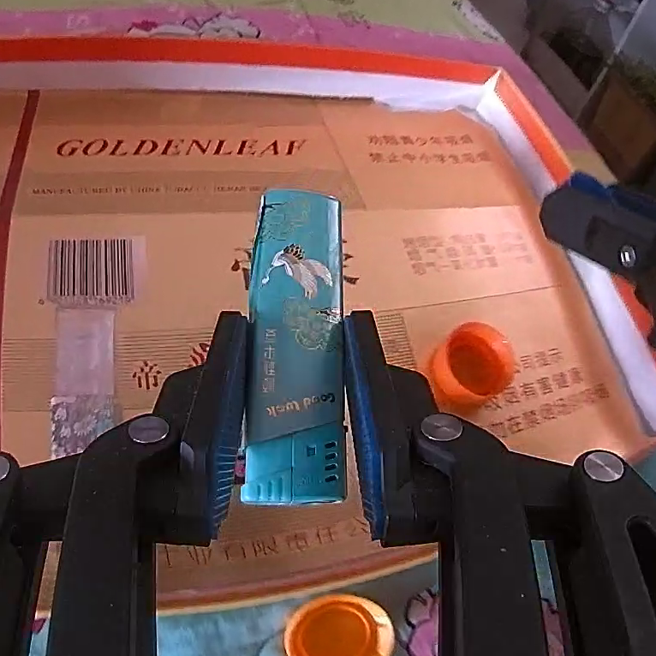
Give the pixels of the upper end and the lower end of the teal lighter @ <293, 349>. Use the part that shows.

<294, 189> and <293, 507>

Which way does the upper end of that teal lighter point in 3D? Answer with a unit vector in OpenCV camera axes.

(-0.03, -0.94, 0.34)

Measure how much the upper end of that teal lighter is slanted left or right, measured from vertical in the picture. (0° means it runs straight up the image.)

0 degrees

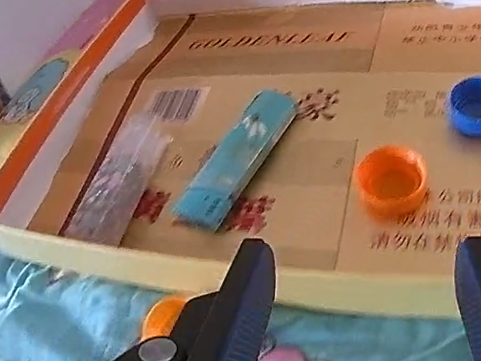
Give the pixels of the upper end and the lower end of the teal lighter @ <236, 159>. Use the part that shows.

<286, 91> and <186, 229>

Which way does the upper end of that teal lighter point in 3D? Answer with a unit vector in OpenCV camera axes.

(0.54, -0.76, 0.37)

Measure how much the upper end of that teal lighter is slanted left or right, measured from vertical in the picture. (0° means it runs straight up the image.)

right by 36 degrees

